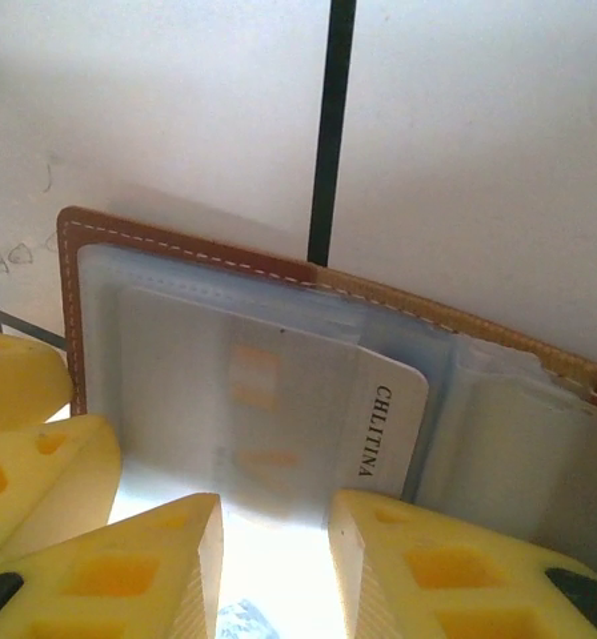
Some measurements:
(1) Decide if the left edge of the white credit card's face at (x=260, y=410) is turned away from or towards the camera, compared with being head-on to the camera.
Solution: away
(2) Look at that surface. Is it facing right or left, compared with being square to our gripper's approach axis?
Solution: left
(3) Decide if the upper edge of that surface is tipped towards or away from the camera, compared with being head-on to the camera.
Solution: towards
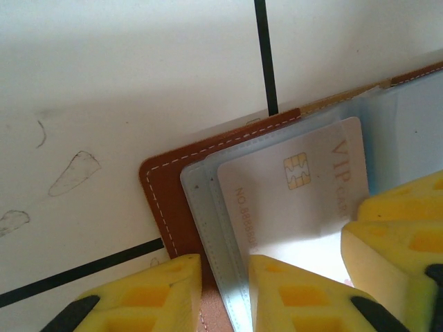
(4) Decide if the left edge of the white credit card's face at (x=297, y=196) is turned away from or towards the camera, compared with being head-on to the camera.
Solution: towards
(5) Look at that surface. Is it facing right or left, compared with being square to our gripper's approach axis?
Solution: right
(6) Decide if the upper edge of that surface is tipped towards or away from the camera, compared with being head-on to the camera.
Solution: towards
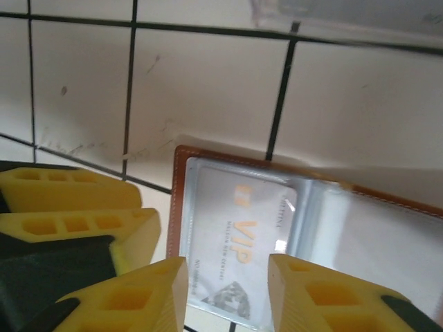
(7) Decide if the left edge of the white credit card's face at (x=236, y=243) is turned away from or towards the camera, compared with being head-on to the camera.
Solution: away
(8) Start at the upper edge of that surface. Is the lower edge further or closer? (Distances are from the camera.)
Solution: further
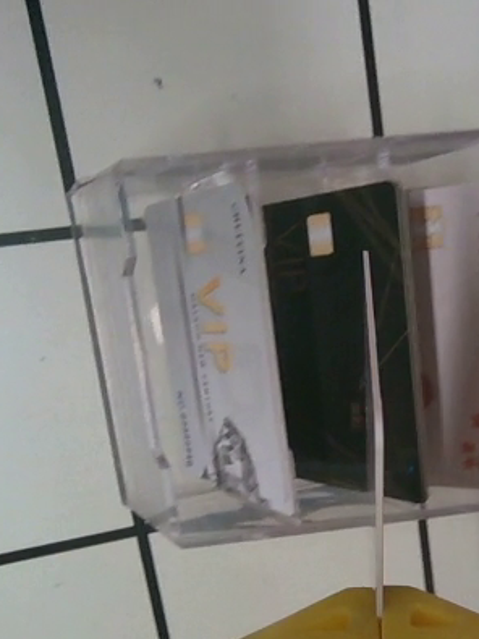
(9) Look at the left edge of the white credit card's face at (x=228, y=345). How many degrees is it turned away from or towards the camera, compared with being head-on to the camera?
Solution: 57° away
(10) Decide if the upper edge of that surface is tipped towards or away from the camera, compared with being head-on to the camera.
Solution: towards
